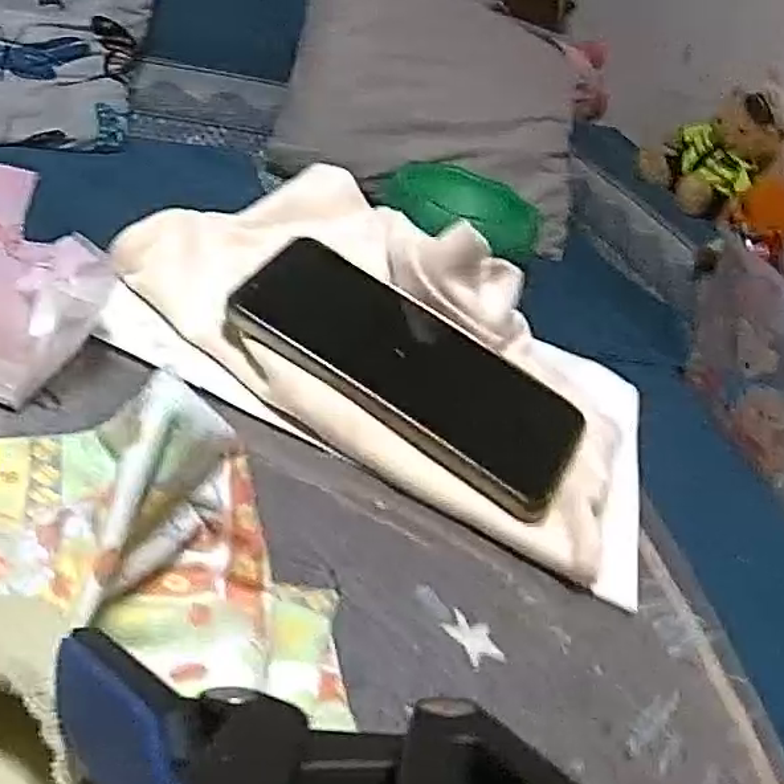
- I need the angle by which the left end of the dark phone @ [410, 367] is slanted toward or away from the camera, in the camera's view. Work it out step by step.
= Ends: left [249, 262]; right [564, 480]
Axis, right to left (right, down, forward): x=-0.83, y=-0.54, z=0.12
Result: 7 degrees away from the camera
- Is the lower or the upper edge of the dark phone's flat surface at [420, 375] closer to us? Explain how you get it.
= Normal (right, down, forward): x=0.35, y=-0.68, z=-0.64
Result: the lower edge
